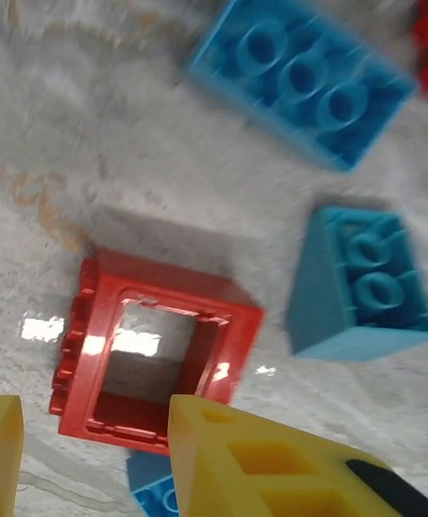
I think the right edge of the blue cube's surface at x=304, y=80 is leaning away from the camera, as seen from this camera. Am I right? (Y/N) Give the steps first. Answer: Normal (right, down, forward): [0.24, 0.37, -0.89]
Result: Y
